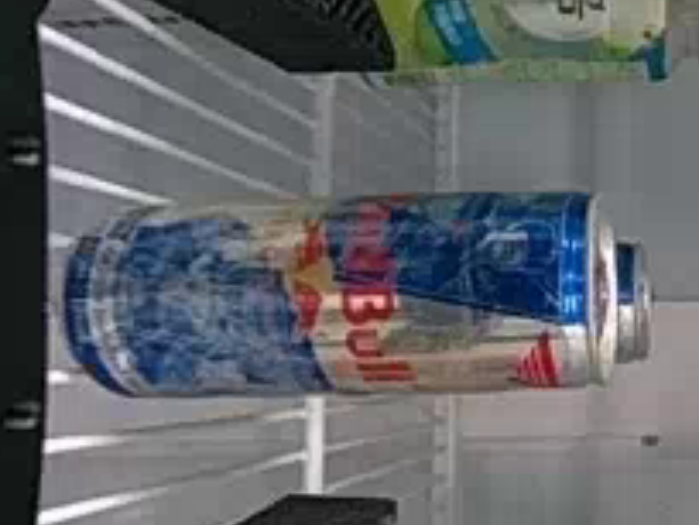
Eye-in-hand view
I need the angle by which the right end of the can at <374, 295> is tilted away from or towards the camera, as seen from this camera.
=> towards by 27 degrees
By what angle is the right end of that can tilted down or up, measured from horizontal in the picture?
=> up by 4 degrees
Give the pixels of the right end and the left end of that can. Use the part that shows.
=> <617, 277> and <65, 319>
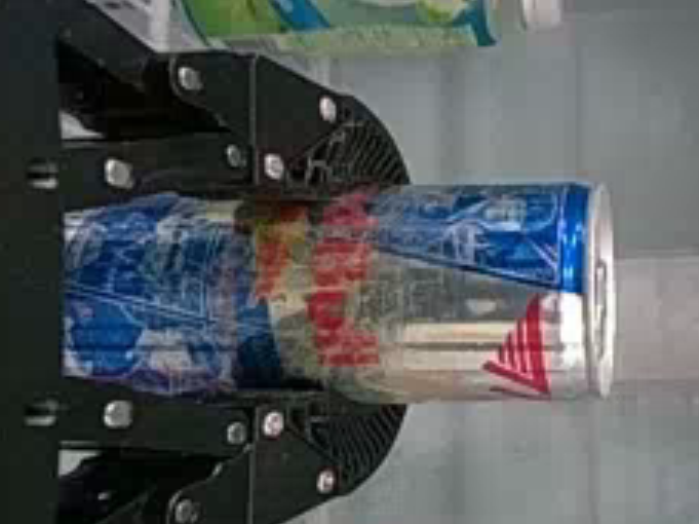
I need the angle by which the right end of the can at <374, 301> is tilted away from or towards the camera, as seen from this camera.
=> towards by 25 degrees
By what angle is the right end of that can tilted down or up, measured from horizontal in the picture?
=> down by 2 degrees
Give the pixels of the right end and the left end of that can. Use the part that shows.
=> <614, 308> and <63, 291>
